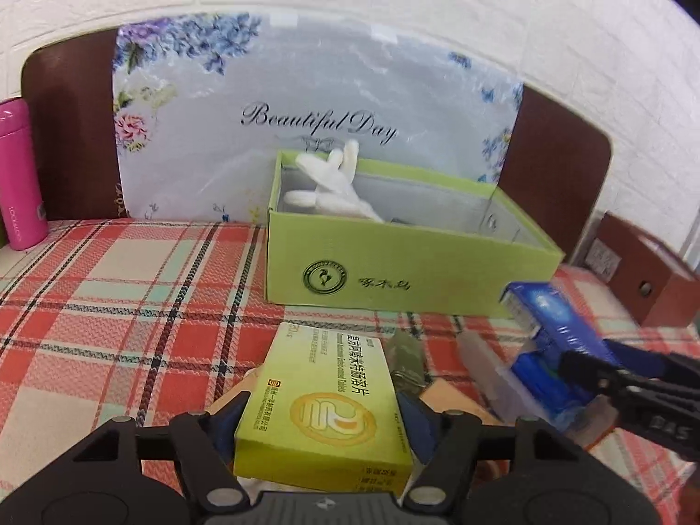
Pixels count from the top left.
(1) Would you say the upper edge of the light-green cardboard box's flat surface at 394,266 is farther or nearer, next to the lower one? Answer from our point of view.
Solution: nearer
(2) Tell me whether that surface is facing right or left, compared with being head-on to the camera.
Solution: right
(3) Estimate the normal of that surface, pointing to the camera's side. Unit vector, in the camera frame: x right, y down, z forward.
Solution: (0.12, 0.59, -0.80)
